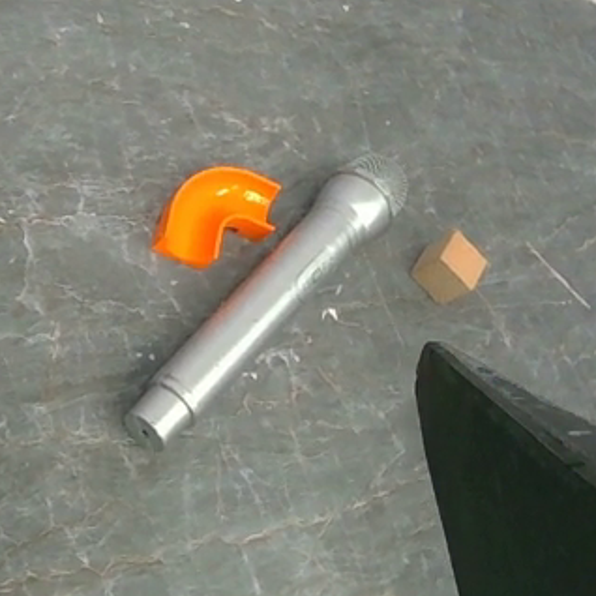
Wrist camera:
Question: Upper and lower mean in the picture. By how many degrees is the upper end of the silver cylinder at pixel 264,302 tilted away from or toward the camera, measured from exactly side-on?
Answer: 36 deg away from the camera

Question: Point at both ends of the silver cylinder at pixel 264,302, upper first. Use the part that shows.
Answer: 392,162 and 137,440

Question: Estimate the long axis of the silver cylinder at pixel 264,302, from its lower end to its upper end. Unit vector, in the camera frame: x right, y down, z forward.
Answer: (0.54, -0.61, 0.58)

